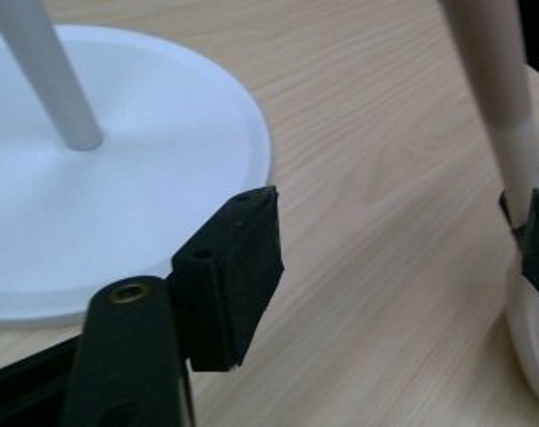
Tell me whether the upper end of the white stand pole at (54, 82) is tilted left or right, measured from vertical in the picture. left
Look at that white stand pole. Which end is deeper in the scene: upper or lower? lower
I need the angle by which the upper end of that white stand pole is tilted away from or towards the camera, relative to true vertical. away by 2 degrees
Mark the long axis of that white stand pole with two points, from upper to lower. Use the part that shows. (14, 0) and (87, 150)
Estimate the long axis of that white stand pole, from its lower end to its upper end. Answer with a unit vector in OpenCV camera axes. (0.05, -0.55, -0.83)
